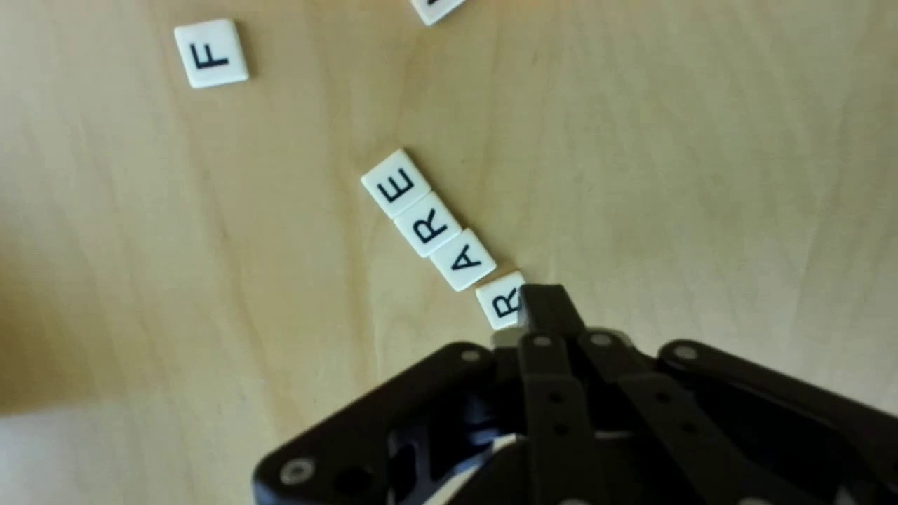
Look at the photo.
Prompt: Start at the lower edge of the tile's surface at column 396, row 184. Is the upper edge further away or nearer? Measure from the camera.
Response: Nearer.

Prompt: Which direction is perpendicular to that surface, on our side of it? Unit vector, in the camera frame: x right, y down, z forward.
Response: (0.01, 0.29, -0.96)

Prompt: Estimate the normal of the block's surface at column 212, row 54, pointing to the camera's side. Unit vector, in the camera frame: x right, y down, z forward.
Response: (0.02, 0.34, -0.94)

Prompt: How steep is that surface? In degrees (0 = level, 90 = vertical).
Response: 2°.

